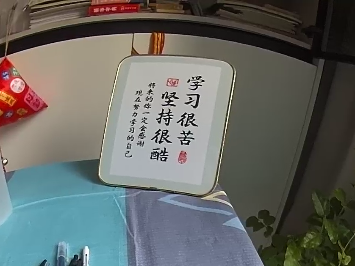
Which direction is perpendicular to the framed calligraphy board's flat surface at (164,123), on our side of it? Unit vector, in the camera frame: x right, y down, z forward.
[-0.14, -0.22, -0.96]

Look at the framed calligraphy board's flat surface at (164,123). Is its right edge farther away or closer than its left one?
closer

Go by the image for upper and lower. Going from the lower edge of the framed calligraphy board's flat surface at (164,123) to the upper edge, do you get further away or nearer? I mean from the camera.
further away

